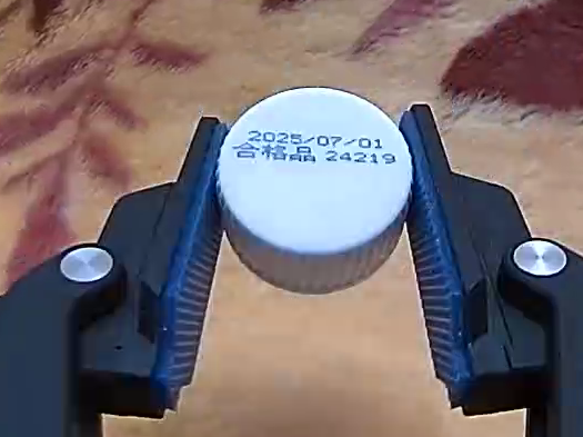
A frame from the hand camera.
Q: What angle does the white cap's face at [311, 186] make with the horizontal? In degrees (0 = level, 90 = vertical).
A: 4°.
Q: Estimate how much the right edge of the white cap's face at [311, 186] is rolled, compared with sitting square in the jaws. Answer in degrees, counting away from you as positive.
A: -3
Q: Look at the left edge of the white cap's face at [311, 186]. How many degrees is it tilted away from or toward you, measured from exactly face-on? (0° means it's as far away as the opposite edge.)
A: Away from me by 3°.
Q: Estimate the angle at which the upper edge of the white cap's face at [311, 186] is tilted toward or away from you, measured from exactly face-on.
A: Away from me by 27°.
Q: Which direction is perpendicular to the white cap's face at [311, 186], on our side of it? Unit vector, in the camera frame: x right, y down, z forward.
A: (-0.07, -0.41, -0.91)
